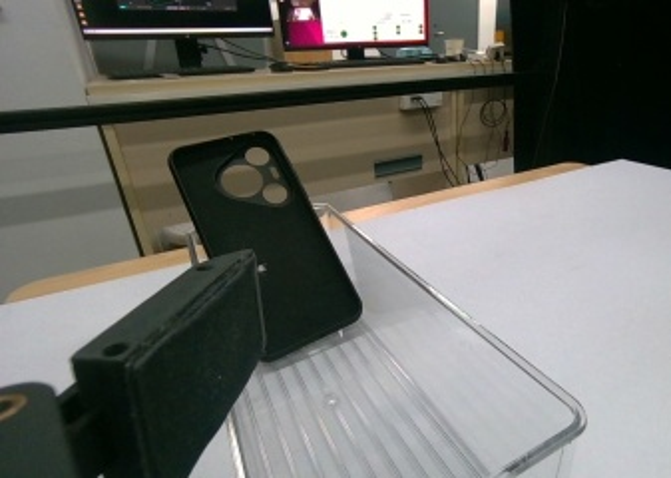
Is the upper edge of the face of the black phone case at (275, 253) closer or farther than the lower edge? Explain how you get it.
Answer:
Normal (right, down, forward): (0.17, -0.43, -0.89)
Result: farther
